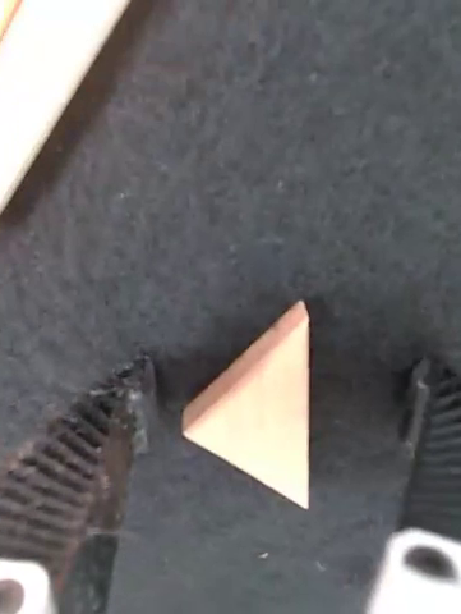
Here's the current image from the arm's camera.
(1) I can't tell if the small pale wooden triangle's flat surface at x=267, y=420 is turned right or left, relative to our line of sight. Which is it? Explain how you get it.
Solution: Normal (right, down, forward): [0.08, 0.48, -0.87]
Result: Right
